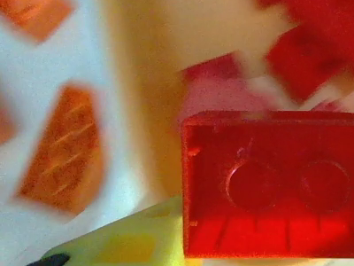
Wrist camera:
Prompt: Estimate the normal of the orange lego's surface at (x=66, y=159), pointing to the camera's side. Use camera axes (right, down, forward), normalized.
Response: [-0.29, -0.04, -0.96]

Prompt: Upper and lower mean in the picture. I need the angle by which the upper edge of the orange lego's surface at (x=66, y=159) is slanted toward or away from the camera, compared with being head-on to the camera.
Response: 0 degrees

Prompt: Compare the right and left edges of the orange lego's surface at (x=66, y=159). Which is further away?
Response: left

